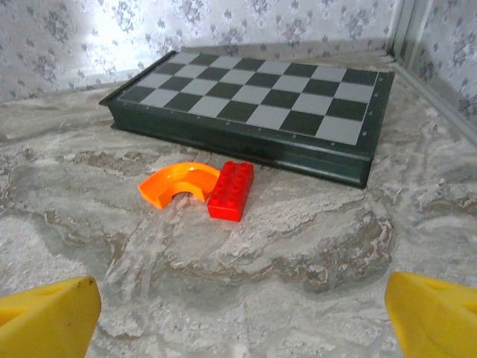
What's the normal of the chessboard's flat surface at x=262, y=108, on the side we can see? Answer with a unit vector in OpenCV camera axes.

(-0.11, -0.70, -0.71)

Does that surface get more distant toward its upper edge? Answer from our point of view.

Yes.

